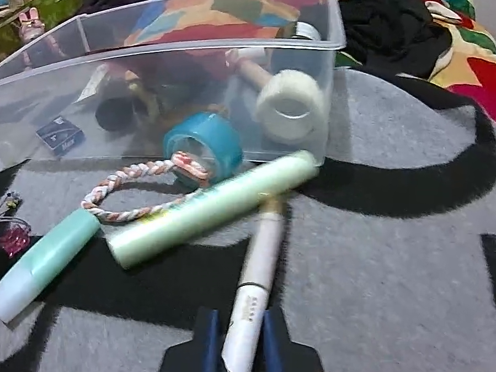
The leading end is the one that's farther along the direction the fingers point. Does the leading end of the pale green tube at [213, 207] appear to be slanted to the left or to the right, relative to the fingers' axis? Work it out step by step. Ends: right [314, 158]; left [114, 258]
Axis, left to right (right, down, forward): [0.85, -0.41, 0.33]
Fingers: [-0.04, -0.12, 0.99]
Result: right
